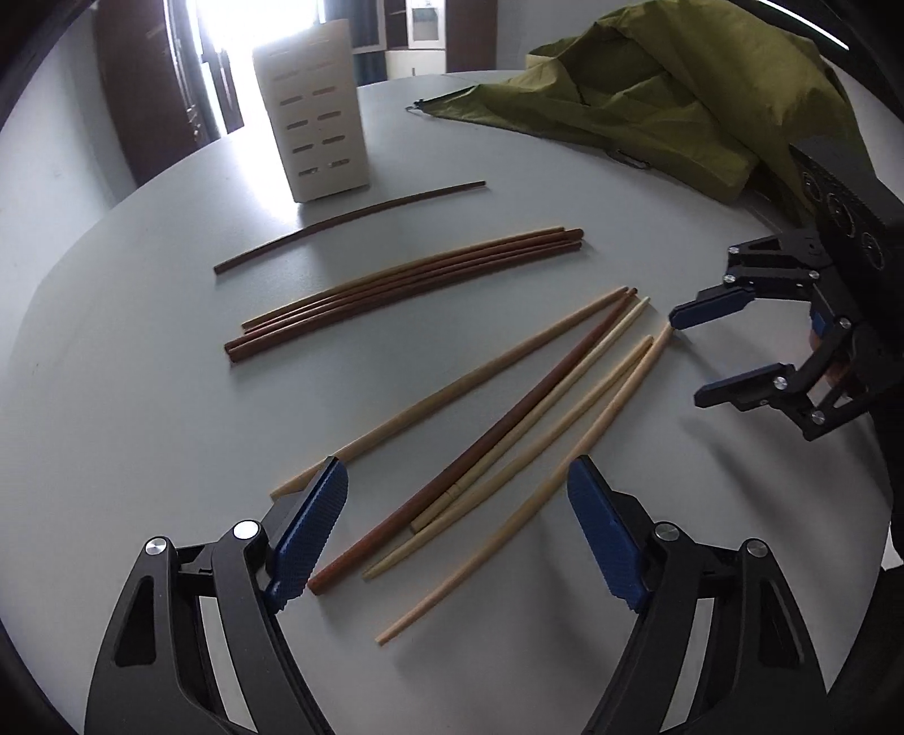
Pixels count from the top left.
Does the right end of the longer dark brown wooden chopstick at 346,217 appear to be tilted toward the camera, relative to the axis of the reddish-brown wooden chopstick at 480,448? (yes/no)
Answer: yes
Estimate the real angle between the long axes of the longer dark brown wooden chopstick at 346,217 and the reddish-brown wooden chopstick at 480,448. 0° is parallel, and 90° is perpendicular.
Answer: 13°
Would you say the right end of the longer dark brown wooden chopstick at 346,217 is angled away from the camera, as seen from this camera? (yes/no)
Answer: yes
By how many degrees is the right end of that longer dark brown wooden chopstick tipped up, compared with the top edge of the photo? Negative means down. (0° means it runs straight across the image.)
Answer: 18
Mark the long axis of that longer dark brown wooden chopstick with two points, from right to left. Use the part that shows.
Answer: 485,183 and 214,271
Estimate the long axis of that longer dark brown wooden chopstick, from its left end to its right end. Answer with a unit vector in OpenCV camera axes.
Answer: x=0.86, y=-0.40, z=0.32
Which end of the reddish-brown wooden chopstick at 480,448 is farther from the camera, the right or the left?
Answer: the right end
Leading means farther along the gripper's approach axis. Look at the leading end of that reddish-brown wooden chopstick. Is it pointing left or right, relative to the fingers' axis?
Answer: right
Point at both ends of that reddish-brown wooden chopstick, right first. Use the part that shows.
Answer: 637,290 and 310,589
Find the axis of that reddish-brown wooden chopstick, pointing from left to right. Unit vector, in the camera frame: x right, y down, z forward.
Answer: x=0.73, y=-0.56, z=0.40
